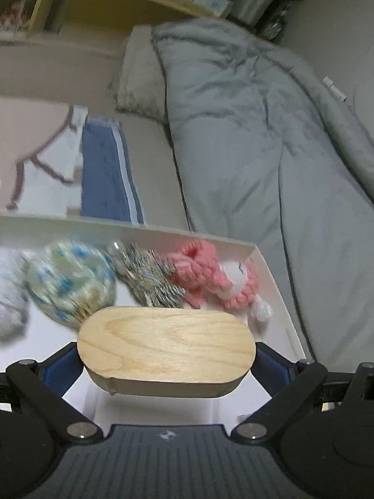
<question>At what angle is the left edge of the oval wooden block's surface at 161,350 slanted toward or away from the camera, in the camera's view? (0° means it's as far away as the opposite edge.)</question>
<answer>Toward by 2 deg</answer>
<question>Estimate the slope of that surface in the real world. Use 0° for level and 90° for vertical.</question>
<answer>25 deg</answer>
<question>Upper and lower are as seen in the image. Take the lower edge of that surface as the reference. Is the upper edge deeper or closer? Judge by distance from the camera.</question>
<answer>Deeper</answer>
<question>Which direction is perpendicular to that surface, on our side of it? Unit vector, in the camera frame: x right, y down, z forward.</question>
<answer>(0.08, -0.84, -0.54)</answer>
